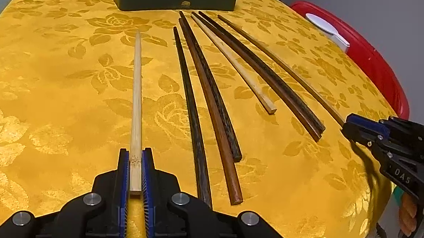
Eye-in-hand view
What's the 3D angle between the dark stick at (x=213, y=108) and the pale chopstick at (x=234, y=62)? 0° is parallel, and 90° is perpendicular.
12 degrees.
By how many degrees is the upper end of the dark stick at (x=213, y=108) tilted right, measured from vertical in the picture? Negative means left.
-17
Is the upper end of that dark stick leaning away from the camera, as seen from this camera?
Yes.
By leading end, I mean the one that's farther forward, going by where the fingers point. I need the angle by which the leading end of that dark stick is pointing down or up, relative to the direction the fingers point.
29 degrees up.
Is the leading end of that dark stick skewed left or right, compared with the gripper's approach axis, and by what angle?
2 degrees right.
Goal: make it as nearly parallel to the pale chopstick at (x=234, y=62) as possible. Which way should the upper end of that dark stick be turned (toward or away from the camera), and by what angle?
Turn it 6 degrees toward the camera.
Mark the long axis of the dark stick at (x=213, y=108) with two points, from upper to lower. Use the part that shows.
(x=179, y=14) and (x=236, y=204)
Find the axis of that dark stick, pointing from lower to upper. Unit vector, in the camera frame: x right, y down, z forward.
(-0.21, -0.75, 0.62)
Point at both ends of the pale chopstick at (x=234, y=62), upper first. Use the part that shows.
(x=191, y=15) and (x=273, y=113)
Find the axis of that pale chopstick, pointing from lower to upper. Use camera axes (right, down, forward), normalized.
(-0.40, -0.74, 0.54)
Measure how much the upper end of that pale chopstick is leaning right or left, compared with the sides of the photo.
40 degrees left.
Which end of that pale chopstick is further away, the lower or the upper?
The upper end.
